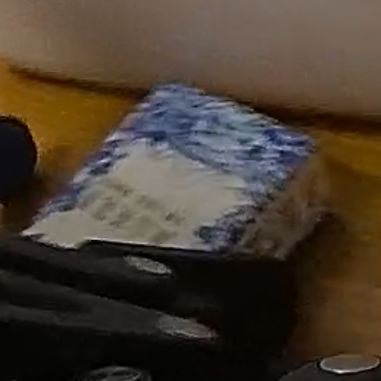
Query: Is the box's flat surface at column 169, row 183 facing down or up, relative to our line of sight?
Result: Up
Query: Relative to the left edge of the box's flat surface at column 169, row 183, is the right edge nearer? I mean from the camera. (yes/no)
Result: Yes
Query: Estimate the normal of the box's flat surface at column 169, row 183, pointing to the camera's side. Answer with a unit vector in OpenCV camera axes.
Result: x=-0.35, y=-0.65, z=-0.67
